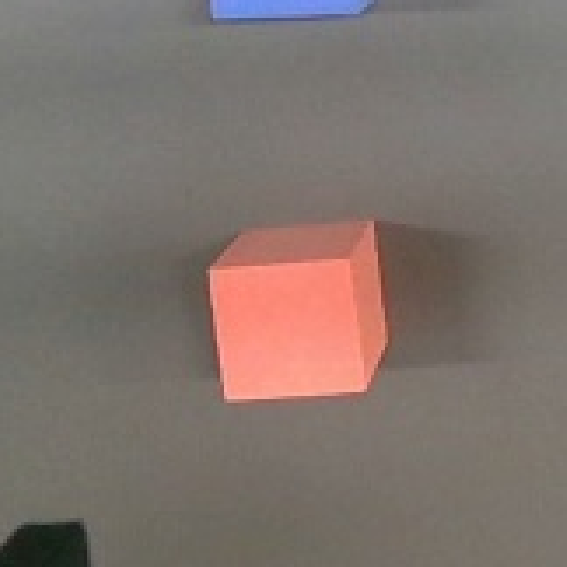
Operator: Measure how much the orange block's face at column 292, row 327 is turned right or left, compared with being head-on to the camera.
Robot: Left by 13 degrees.
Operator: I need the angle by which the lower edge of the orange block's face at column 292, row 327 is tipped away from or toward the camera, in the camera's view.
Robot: Away from the camera by 22 degrees.
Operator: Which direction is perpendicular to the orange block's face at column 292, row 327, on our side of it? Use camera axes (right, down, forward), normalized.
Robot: (-0.22, 0.33, -0.92)
